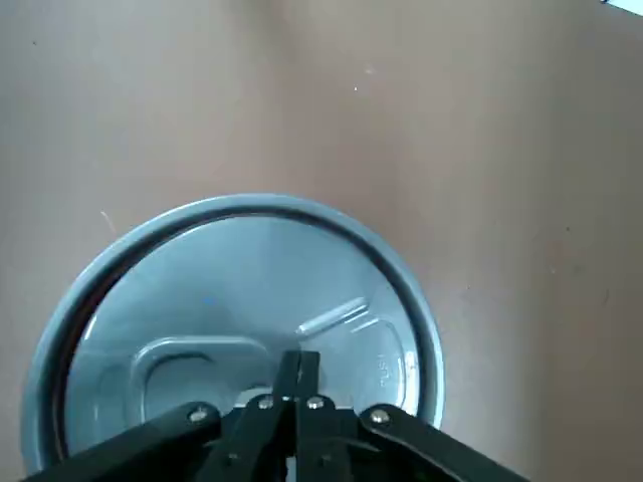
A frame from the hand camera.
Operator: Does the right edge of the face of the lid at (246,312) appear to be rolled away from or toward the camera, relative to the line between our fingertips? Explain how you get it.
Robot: Normal (right, down, forward): [0.23, -0.09, -0.97]
Line between the fingertips: [1.00, 0.00, -0.02]
Result: Away
